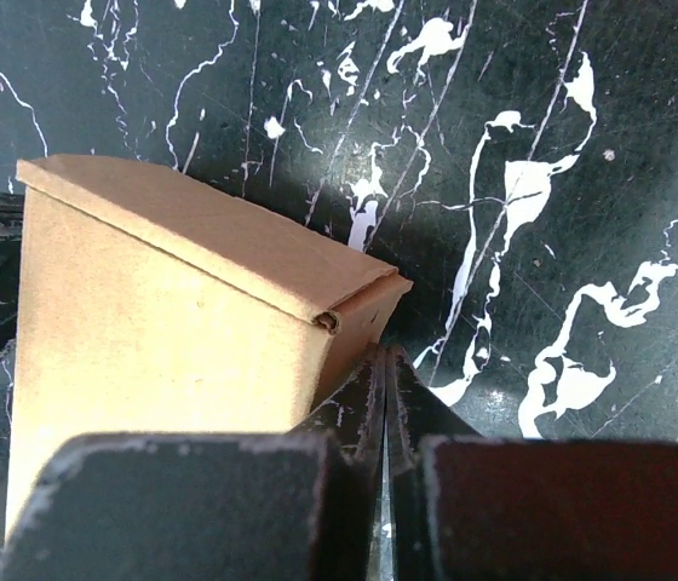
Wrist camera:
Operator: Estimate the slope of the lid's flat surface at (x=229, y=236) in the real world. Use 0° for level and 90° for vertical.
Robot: 89°
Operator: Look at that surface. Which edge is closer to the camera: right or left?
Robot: The left edge
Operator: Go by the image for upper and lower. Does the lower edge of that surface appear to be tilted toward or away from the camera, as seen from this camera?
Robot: Toward the camera
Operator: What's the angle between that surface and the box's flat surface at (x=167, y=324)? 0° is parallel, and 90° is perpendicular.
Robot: 90°
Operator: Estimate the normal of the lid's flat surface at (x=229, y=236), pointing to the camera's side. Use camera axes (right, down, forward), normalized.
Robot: (0.30, -0.88, -0.38)
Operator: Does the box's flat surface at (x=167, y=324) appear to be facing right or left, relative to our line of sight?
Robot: Left
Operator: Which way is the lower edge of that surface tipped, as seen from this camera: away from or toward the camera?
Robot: Away from the camera
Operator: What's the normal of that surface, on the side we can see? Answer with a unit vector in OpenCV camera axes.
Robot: (-0.41, 0.24, -0.88)
